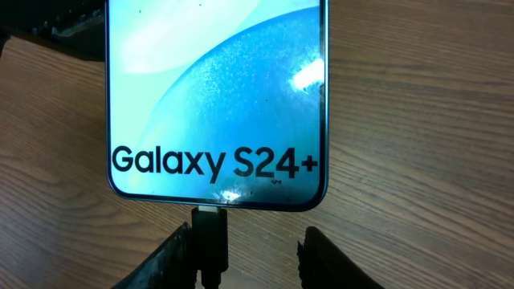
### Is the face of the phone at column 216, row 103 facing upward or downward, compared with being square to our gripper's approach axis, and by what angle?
24° up.

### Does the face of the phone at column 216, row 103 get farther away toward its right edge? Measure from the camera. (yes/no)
No.

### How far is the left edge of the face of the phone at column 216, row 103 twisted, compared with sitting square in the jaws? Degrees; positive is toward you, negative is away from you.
-13

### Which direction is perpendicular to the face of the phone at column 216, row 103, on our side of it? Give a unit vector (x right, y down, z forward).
(-0.22, 0.02, -0.98)

